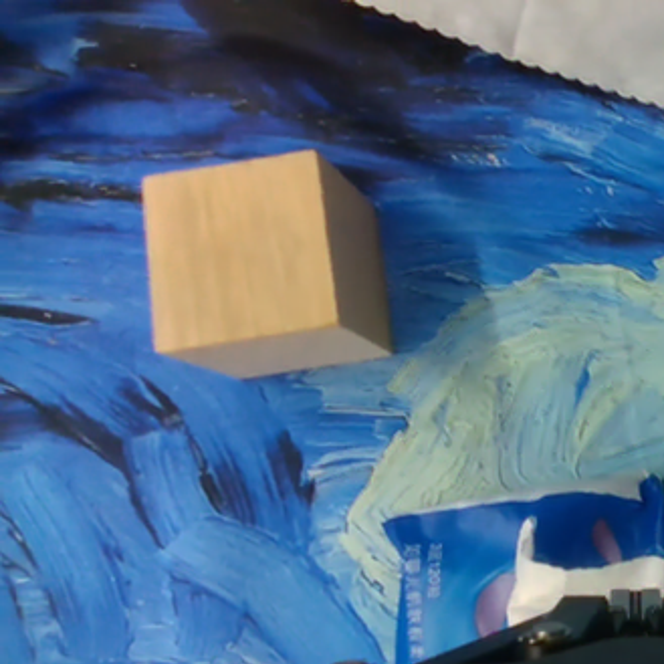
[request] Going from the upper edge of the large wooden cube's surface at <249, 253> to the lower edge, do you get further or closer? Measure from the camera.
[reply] closer
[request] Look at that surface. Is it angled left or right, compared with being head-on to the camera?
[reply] left
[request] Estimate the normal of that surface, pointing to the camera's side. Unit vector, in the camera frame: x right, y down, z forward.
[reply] x=-0.33, y=-0.17, z=-0.93
